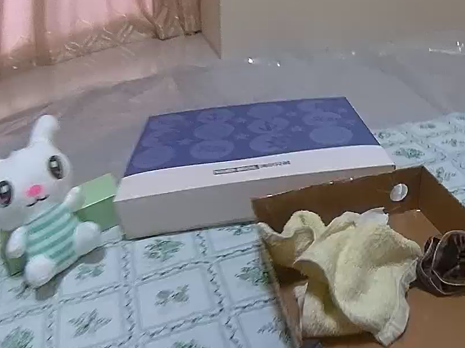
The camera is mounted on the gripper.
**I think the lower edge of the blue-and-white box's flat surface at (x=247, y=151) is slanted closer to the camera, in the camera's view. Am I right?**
Yes.

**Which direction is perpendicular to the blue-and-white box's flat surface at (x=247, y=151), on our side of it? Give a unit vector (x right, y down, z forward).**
[-0.12, -0.87, -0.48]

